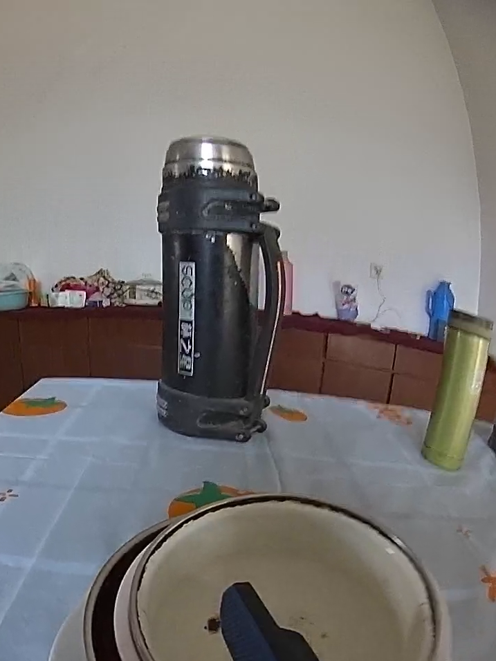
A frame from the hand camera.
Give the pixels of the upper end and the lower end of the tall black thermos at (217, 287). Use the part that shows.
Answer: (209, 137) and (214, 439)
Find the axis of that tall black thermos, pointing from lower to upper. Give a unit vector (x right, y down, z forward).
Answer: x=0.05, y=-0.99, z=-0.13
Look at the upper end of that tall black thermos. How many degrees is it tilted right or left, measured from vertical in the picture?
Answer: 1° left
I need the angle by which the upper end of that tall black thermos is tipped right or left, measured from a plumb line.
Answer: 2° left
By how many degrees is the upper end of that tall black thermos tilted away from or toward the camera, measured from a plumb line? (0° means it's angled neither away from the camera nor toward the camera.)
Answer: 1° away
